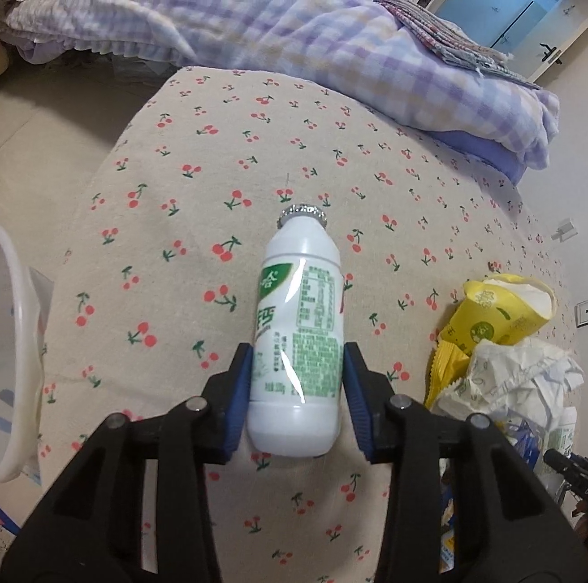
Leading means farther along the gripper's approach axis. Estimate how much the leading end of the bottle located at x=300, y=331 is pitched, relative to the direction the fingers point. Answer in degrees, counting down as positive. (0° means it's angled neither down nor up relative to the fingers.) -51
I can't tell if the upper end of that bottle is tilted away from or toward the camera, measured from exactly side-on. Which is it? Away from the camera.
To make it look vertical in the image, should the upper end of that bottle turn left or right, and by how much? Turn it left by 2°.
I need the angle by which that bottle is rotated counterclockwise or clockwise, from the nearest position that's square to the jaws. Clockwise by 2°.
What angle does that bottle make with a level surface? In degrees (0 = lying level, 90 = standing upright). 2°.
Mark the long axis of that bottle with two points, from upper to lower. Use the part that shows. x=303, y=204 and x=297, y=456
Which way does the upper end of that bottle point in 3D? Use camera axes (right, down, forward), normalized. x=0.03, y=-0.92, z=0.38
